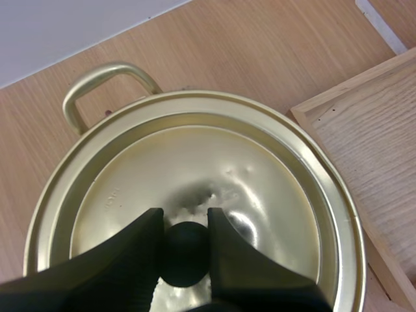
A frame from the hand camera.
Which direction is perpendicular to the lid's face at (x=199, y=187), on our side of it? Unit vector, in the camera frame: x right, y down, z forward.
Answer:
(-0.04, -0.13, -0.99)
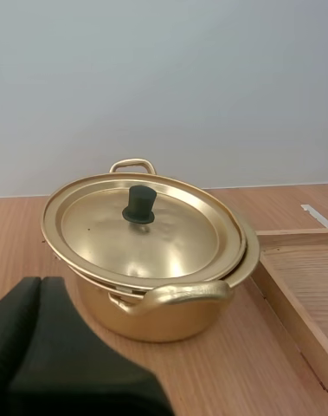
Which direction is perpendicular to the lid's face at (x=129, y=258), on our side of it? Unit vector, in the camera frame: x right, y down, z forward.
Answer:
(0.09, -0.86, -0.50)
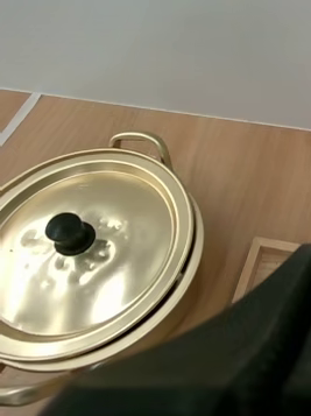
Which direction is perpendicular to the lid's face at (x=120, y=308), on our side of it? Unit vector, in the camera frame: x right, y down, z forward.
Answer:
(-0.30, -0.49, -0.82)
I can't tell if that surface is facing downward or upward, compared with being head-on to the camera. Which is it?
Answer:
Up.
